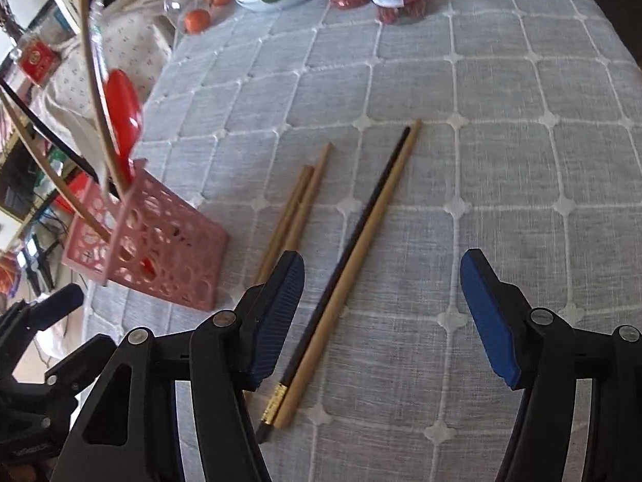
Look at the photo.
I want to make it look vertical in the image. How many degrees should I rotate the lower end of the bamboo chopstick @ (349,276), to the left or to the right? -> turn it 25 degrees to the right
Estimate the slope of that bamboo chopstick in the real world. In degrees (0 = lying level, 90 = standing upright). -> 2 degrees
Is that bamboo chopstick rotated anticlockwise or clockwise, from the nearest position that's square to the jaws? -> clockwise
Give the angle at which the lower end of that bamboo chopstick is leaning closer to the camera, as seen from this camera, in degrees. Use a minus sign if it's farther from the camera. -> 7
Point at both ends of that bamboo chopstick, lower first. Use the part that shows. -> (278,428) and (419,120)
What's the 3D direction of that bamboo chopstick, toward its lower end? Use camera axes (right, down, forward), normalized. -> [-0.44, 0.89, -0.15]
